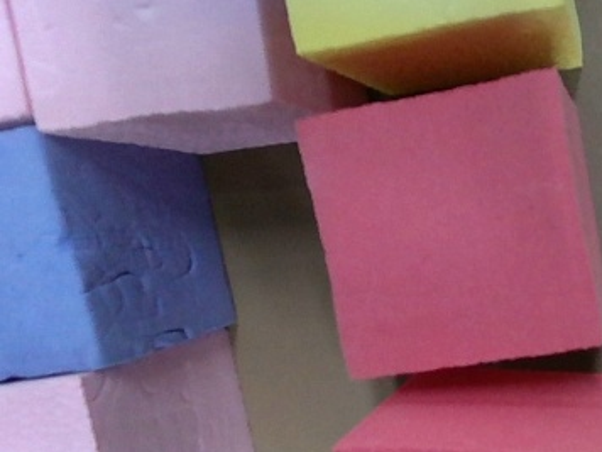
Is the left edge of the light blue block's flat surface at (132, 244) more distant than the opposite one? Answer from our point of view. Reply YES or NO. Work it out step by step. Normal (right, down, forward): [0.88, -0.17, -0.45]
Result: NO
